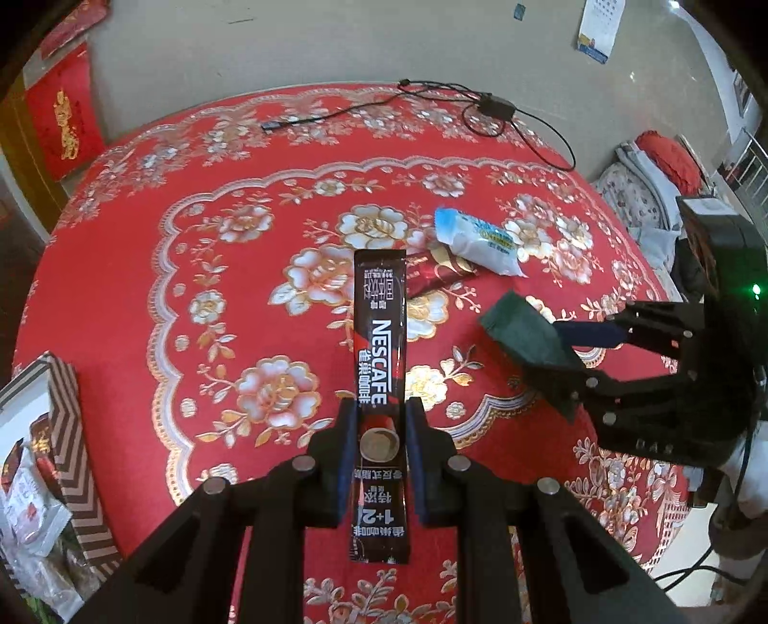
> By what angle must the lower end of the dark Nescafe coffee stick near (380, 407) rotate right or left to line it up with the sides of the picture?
0 degrees
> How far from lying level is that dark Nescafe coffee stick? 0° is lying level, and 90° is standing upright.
6 degrees
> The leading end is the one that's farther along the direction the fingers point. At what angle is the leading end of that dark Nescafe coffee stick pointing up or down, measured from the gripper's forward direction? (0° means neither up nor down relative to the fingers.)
55 degrees up
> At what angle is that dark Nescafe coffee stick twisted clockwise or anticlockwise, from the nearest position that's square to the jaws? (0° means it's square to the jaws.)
1 degree anticlockwise
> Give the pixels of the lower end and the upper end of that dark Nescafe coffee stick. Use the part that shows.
(381, 563) and (379, 249)
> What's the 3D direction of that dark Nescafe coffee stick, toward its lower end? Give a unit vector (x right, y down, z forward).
x=0.01, y=0.92, z=-0.39
